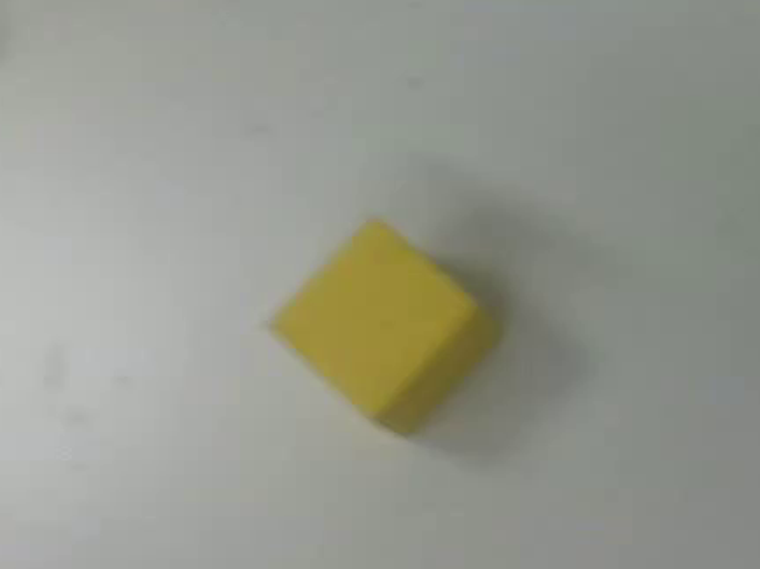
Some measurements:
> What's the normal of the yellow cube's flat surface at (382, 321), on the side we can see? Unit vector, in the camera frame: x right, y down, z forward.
[-0.23, -0.24, -0.94]
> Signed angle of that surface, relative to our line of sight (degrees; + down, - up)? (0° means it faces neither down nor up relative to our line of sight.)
-13
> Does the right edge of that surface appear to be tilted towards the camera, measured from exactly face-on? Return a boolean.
True
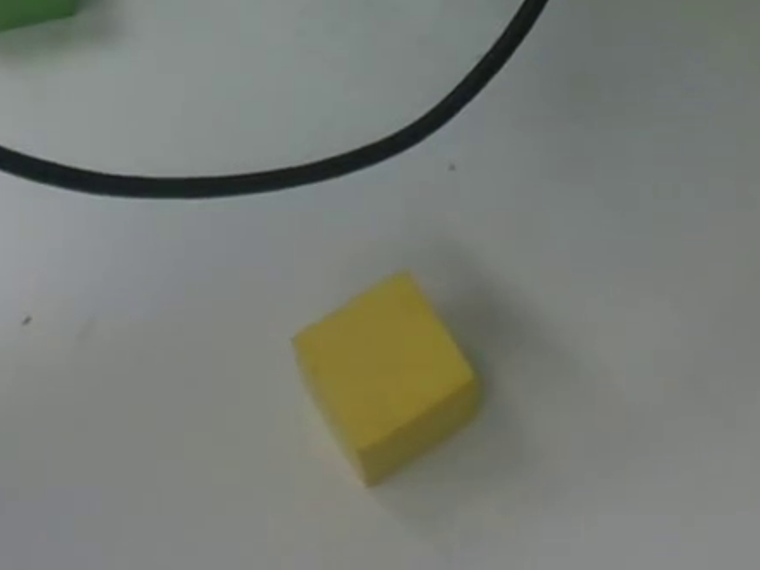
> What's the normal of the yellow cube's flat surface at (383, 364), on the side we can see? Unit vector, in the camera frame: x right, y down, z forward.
[-0.03, -0.33, -0.94]
